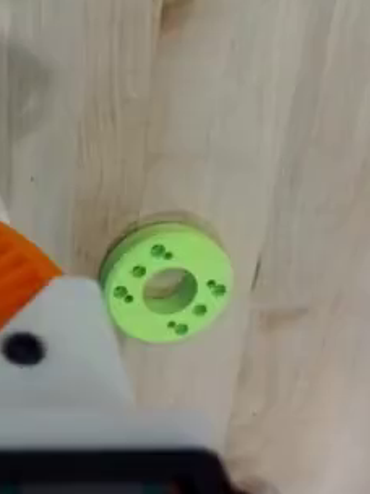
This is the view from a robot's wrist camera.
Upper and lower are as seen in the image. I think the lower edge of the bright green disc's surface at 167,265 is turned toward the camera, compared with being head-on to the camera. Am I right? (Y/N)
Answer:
N
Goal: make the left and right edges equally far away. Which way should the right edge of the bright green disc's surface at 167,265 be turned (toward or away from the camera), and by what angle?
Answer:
turn it toward the camera by 25 degrees
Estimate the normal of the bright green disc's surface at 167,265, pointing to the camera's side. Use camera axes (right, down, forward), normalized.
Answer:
x=0.40, y=0.44, z=-0.81
